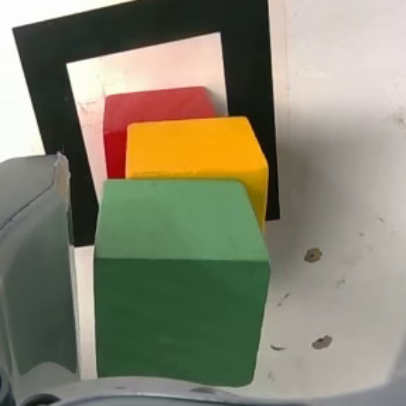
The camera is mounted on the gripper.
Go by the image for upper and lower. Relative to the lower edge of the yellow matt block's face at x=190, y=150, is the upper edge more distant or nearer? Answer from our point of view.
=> More distant.
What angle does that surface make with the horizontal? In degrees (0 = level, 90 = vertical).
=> 88°.
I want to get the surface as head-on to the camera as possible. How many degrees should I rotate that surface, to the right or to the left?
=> 0°.
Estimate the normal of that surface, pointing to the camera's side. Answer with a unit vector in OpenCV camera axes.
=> x=0.02, y=-0.85, z=-0.52
